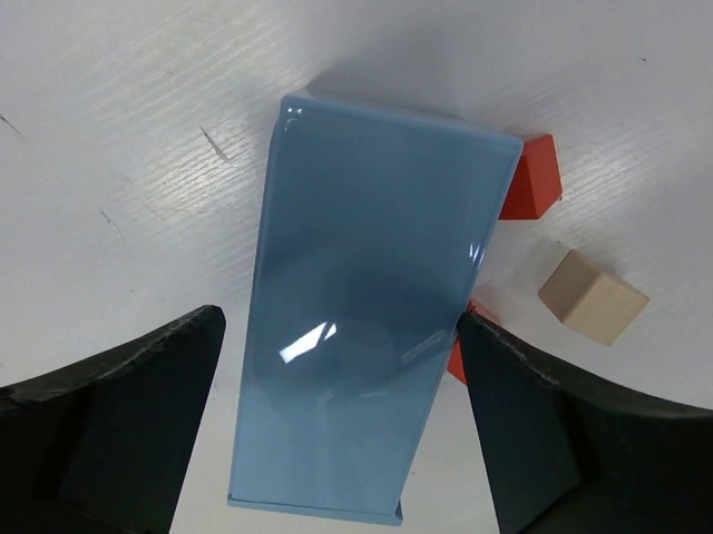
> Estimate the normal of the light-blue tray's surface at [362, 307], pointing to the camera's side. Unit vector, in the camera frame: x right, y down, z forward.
x=0.01, y=0.38, z=-0.92
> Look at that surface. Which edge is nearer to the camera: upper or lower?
the upper edge
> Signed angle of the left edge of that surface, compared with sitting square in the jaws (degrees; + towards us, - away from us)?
1
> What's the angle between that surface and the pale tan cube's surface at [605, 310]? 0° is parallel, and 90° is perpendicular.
1 degree
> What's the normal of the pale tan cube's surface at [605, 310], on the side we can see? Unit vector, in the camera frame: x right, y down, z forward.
x=0.00, y=0.40, z=-0.92
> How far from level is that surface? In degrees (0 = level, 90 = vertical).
2 degrees
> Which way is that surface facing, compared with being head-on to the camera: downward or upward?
downward
